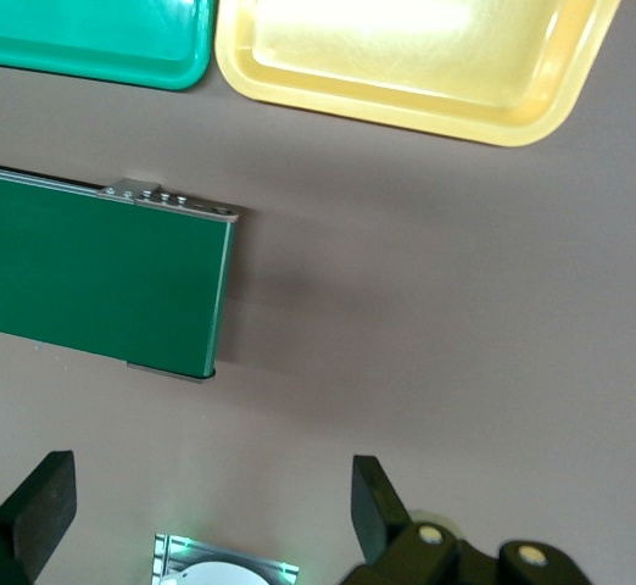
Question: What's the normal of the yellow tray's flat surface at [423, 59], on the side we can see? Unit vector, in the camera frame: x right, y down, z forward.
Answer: x=-0.03, y=0.40, z=-0.92

